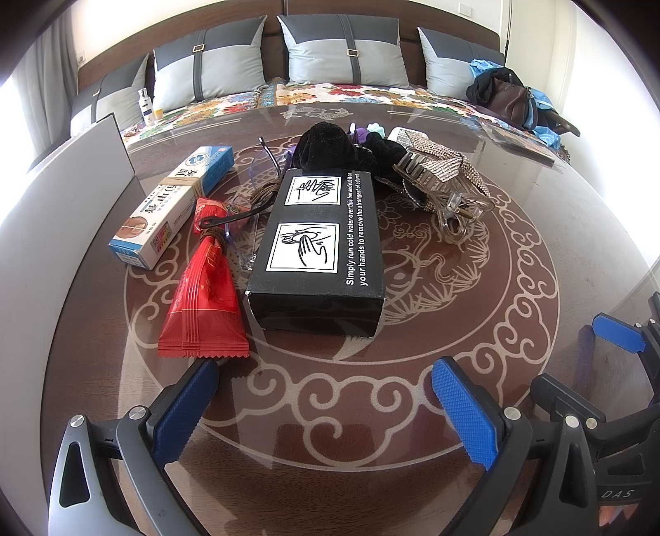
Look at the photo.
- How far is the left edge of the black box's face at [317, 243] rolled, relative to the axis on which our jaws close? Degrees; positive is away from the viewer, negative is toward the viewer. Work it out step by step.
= Normal (right, down, forward): (0.01, -0.63, -0.78)
Line between the fingertips: (1.00, 0.01, 0.04)
Result: 2
